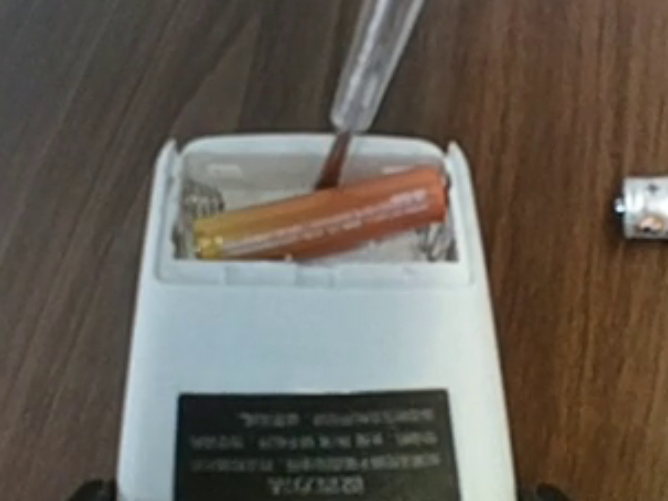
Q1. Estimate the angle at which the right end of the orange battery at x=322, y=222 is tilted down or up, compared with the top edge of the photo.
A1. Up by 12 degrees.

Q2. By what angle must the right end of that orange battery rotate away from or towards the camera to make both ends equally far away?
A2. Turn it towards the camera by 9 degrees.

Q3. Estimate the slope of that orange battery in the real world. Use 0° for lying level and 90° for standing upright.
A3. 26 degrees.

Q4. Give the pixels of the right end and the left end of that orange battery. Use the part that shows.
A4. x=448, y=194 and x=196, y=249

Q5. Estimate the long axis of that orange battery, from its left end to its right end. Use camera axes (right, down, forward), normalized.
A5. (0.96, -0.22, 0.15)

